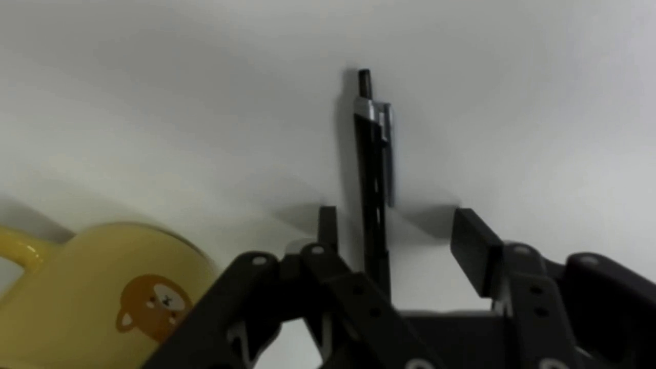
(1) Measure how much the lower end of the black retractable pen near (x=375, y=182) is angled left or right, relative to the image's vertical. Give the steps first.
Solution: Ends: lower (x=378, y=295); upper (x=372, y=69)
Result: Right by 2°.
